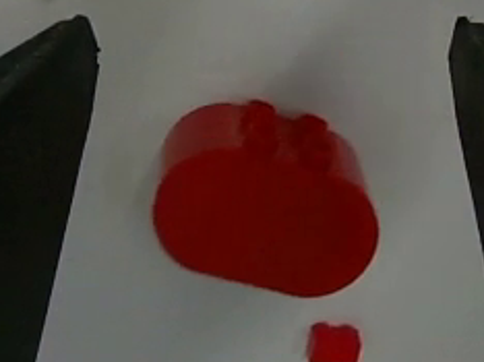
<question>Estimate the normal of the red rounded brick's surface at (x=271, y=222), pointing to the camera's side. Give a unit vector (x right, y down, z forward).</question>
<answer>[0.03, 0.46, -0.89]</answer>
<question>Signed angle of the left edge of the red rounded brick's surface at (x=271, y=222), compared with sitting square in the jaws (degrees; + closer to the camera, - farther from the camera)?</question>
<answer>5</answer>
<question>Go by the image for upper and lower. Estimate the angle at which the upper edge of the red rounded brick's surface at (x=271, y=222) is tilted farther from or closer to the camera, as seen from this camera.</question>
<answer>Closer by 30 degrees.</answer>
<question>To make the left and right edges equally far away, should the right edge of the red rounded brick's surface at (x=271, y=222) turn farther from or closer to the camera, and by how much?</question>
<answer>Turn it closer to the camera by 4 degrees.</answer>
